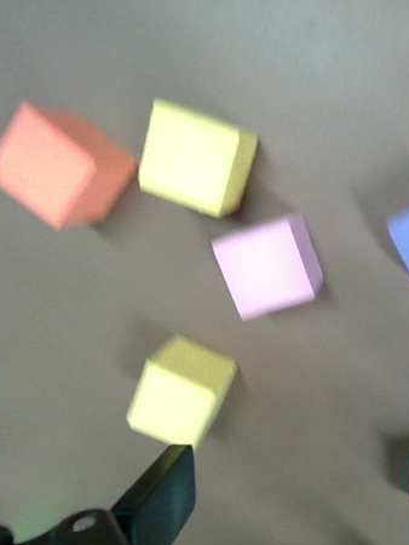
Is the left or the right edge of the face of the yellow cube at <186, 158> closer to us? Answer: right
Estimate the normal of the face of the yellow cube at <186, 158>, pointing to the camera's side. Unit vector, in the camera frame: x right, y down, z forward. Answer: [-0.32, 0.23, -0.92]
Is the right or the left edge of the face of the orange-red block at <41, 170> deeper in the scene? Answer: left
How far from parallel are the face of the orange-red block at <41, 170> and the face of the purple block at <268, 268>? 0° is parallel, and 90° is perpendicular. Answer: 1 degree
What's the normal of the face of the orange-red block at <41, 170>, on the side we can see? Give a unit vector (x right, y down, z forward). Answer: [-0.32, 0.25, -0.91]
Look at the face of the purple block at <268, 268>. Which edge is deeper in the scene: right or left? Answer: left
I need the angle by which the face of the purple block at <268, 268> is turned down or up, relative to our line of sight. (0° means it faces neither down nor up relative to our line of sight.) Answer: 13 degrees down
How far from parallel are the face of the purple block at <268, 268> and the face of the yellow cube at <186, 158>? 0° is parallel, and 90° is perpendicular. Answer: 0 degrees
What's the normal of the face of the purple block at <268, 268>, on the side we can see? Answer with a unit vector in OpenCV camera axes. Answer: [-0.32, 0.23, -0.92]
